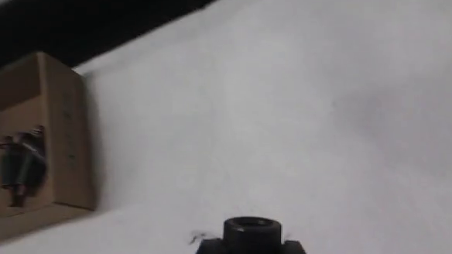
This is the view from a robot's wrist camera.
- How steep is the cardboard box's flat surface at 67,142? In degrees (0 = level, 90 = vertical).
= 89°.
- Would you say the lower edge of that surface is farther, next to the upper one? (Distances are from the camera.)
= Nope.
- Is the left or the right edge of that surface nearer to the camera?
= Left.
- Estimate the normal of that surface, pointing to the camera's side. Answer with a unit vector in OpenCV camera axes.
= x=0.89, y=-0.37, z=-0.26
